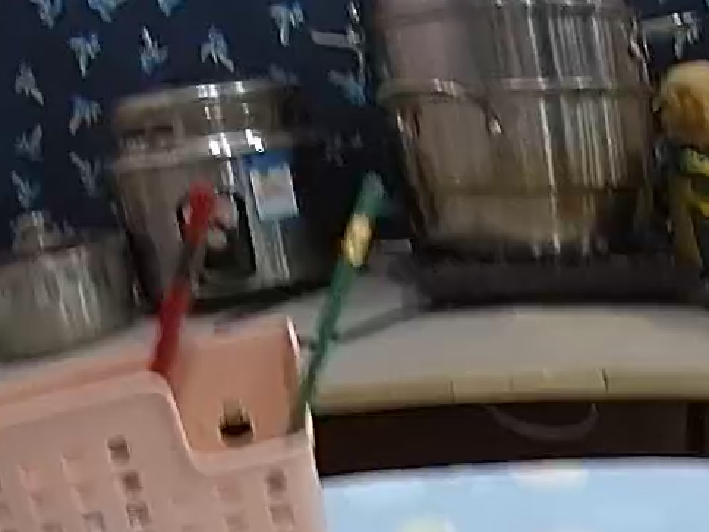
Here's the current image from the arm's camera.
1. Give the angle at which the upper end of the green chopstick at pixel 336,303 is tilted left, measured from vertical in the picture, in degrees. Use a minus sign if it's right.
-19
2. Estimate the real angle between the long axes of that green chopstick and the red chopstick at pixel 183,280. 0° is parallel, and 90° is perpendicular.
20 degrees
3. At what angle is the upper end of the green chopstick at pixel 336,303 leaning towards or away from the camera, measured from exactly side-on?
7 degrees away
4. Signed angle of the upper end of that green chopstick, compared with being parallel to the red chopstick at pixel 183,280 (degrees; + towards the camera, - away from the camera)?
-20
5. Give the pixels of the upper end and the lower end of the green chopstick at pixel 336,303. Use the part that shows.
379,175 and 292,433
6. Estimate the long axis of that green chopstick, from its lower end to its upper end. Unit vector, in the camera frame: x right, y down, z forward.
(0.32, -0.93, 0.17)
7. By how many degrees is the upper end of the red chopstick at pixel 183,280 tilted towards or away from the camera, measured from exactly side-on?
14 degrees towards
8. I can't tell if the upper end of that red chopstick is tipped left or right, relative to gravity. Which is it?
Right
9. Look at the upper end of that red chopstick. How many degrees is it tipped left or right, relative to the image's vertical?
14 degrees right
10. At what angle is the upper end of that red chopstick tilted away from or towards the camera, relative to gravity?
7 degrees towards
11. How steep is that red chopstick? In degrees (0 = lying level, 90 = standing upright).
64 degrees
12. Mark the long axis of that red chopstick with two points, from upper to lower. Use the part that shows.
207,183 and 159,379
